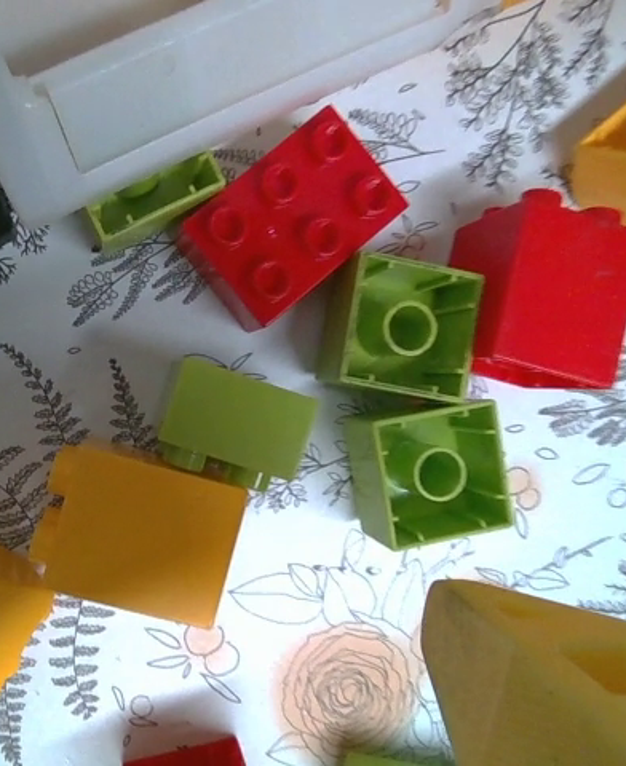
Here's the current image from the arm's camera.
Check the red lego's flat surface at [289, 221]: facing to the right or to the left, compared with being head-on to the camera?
to the right
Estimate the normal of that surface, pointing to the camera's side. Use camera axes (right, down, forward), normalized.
[0.29, 0.04, -0.96]
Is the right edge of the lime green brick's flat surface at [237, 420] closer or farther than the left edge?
farther
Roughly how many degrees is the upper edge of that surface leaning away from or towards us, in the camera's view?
towards us by 5 deg
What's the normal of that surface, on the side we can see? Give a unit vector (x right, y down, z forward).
[0.28, 0.03, -0.96]
